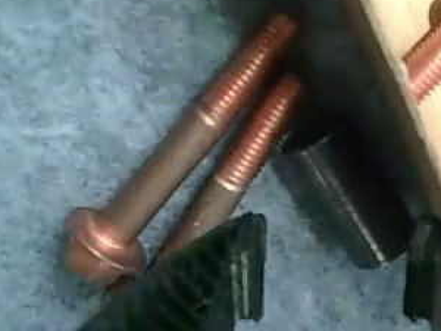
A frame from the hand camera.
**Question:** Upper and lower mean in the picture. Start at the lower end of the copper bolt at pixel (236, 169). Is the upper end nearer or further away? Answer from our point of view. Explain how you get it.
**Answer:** Ends: upper (298, 80); lower (171, 263)
Axis, lower to upper (right, down, forward): [0.55, -0.81, -0.20]
Result: Nearer.

